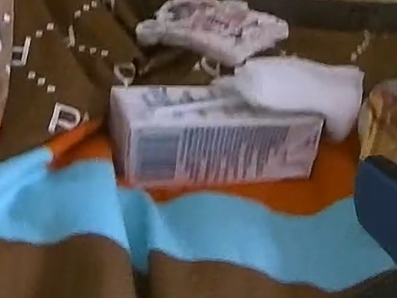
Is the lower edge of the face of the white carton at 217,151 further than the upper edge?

Yes.

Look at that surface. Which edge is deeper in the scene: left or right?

Right.

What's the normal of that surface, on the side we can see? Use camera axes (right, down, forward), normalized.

(0.26, 0.42, -0.87)

